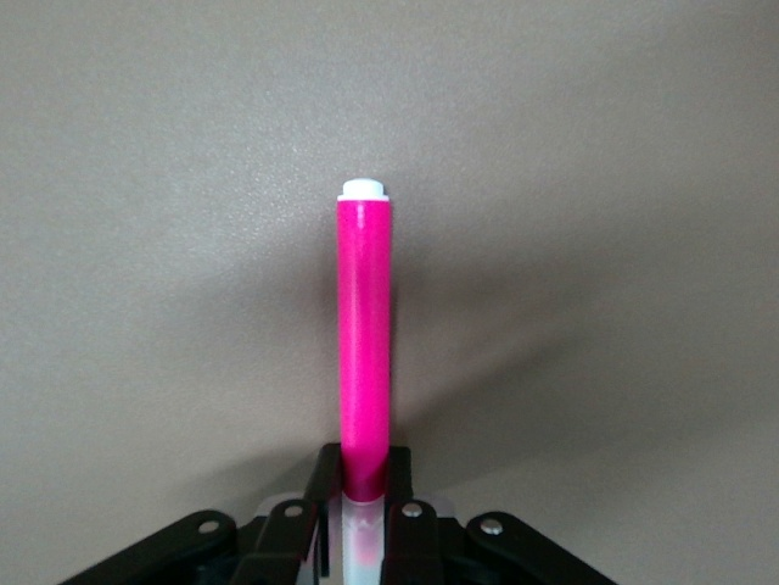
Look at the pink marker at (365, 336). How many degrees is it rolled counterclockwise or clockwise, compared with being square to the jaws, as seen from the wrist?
2 degrees clockwise
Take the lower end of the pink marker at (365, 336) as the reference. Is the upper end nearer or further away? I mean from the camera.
Nearer
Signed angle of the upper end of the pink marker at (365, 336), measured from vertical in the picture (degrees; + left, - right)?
0
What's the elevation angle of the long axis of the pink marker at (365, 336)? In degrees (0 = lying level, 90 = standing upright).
4 degrees
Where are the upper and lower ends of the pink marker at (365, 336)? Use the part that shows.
(365, 179) and (365, 501)
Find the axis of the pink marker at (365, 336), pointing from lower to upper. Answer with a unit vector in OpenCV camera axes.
(0.01, -0.98, -0.20)
